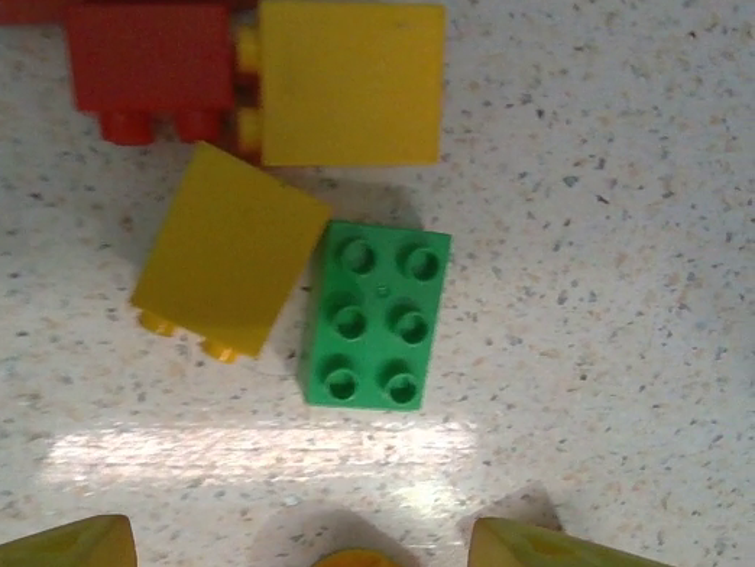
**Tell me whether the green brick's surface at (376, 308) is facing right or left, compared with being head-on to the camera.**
right

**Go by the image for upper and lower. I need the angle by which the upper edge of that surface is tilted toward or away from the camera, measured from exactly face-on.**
12° toward the camera

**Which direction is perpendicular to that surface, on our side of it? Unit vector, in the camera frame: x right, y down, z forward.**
[0.28, 0.16, -0.95]

